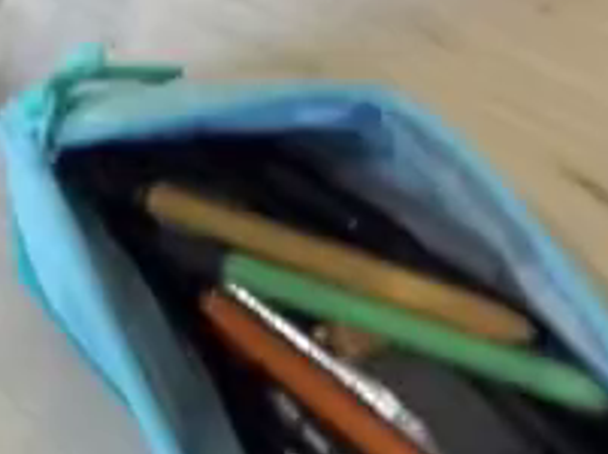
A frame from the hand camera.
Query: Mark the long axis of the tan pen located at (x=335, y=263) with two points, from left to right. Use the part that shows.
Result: (x=146, y=195) and (x=533, y=334)
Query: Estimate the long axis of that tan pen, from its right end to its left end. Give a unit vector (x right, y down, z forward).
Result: [-0.93, -0.34, 0.14]
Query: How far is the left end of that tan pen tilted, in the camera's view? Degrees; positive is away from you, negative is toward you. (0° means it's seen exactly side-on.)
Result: 6
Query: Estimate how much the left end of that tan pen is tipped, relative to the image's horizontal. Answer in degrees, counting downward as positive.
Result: -20
